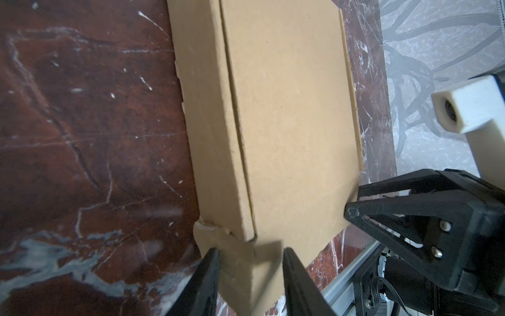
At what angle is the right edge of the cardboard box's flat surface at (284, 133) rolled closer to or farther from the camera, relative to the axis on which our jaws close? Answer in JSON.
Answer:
{"direction": "farther", "degrees": 41}
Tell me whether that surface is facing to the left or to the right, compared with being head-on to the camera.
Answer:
right
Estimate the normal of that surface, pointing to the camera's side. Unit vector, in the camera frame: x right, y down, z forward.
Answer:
x=0.66, y=-0.06, z=-0.74
